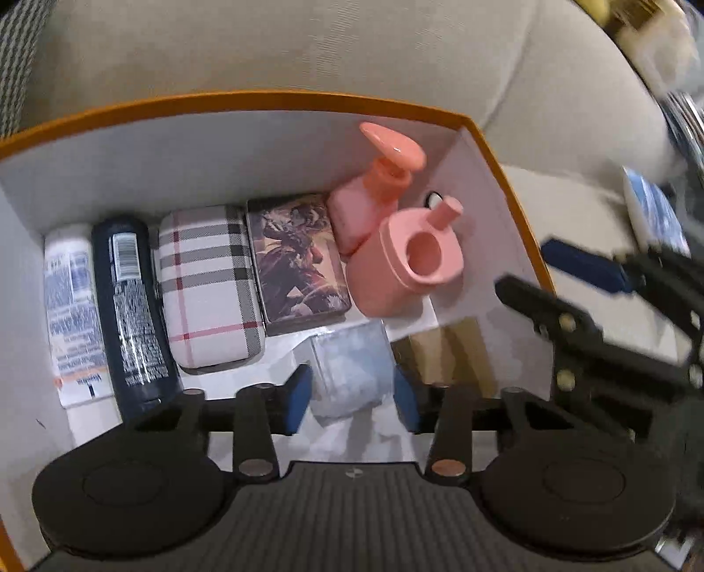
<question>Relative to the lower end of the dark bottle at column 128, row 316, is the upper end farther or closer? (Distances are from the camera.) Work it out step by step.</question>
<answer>Ends: upper column 117, row 215; lower column 153, row 414
Axis, lower to upper (right, down, forward): x=-0.34, y=-0.92, z=0.18
Result: farther</answer>
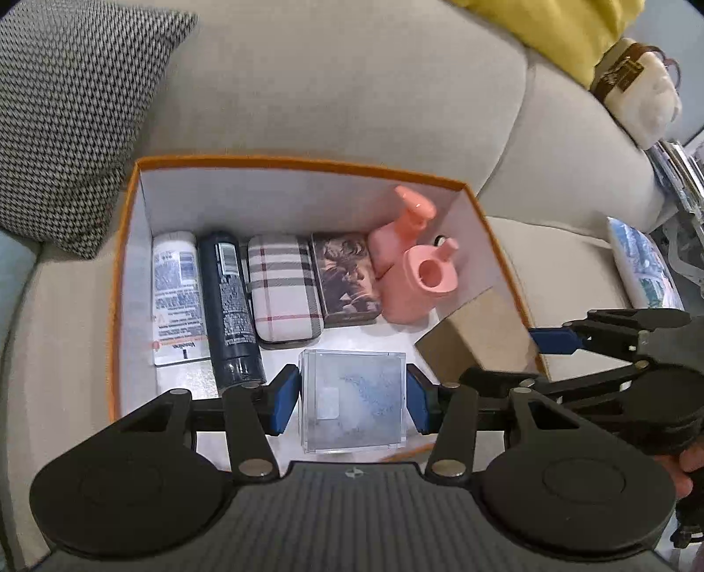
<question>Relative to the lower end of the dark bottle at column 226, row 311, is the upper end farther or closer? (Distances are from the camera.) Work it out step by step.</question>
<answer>Ends: upper column 216, row 232; lower column 240, row 390
Axis, lower to upper (right, down, forward): x=-0.26, y=-0.91, z=0.33
Result: farther</answer>
